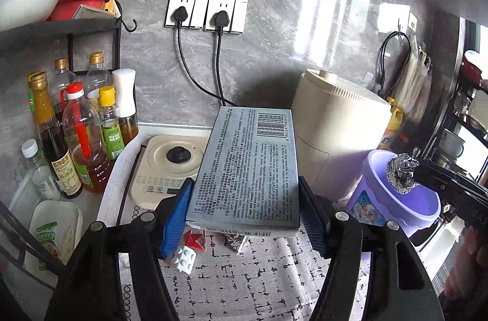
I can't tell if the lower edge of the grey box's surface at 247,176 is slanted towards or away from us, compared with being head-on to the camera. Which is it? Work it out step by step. Normal (right, down, forward): x=-0.02, y=-0.61, z=-0.79
Result: towards us
